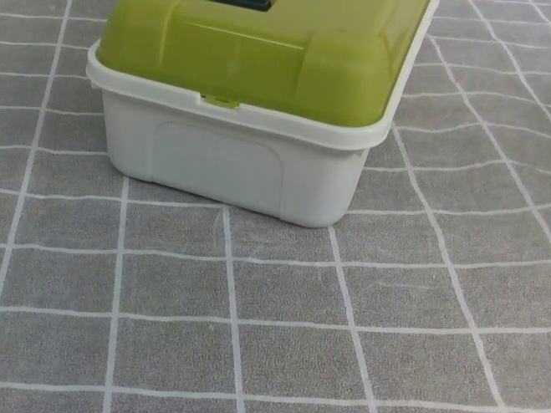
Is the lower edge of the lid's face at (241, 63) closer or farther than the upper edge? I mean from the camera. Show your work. Normal (right, down, forward): [-0.25, 0.46, -0.85]
Result: farther
